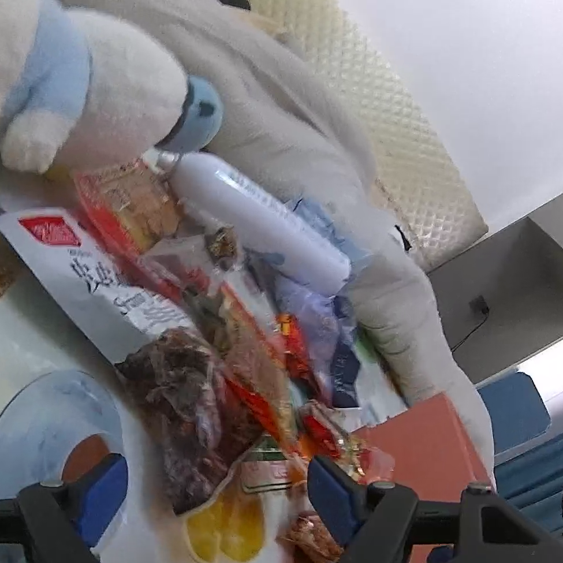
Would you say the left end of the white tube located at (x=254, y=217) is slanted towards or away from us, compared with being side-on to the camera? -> towards us
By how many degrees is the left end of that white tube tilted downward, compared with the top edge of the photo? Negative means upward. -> -37
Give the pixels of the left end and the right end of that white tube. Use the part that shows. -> (x=162, y=151) and (x=342, y=287)
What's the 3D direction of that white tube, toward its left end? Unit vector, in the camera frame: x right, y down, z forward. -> [-0.68, -0.49, -0.54]
